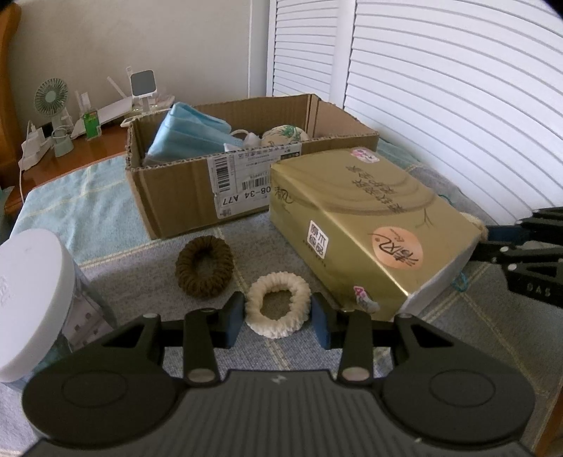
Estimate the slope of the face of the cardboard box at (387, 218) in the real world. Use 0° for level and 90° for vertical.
1 degree
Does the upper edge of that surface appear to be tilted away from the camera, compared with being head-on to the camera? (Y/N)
Y
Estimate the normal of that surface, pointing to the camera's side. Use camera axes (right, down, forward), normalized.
[0.03, -0.72, -0.69]
